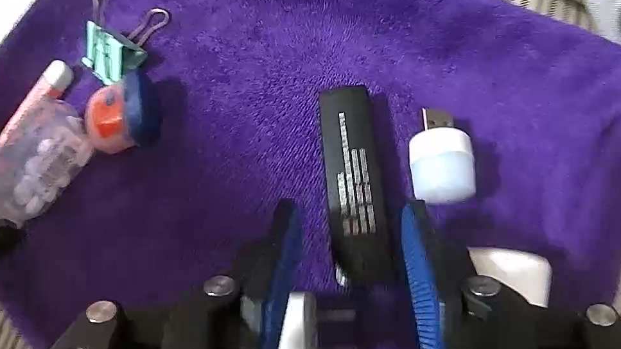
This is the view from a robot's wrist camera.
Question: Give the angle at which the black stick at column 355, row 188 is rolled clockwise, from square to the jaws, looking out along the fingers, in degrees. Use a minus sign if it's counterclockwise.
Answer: -12

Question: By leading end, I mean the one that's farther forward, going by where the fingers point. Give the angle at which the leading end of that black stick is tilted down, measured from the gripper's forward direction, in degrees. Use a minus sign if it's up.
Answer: -47

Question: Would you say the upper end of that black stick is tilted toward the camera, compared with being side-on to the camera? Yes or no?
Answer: No.

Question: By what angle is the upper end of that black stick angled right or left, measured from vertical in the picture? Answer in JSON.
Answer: {"direction": "left", "degrees": 10}

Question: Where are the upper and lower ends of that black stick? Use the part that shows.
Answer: column 338, row 87 and column 372, row 288

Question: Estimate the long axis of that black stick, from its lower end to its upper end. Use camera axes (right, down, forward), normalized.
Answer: (-0.11, -0.93, 0.34)

